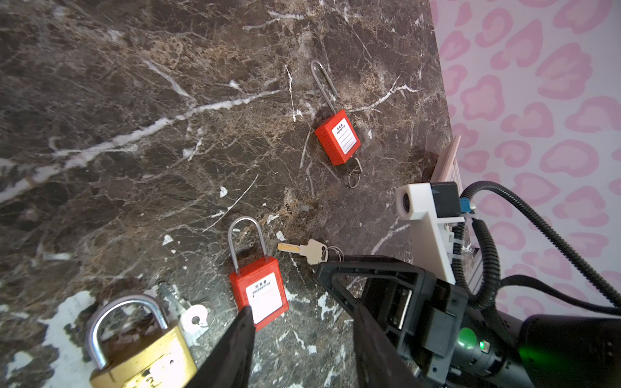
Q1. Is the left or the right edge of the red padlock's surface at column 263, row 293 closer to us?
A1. the left edge

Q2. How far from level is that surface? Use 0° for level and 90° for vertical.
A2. 1 degree

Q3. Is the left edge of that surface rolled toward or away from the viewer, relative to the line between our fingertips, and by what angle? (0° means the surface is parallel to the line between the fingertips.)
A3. toward the viewer by 35 degrees

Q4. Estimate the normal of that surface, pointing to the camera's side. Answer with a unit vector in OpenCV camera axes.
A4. x=0.61, y=-0.06, z=-0.79

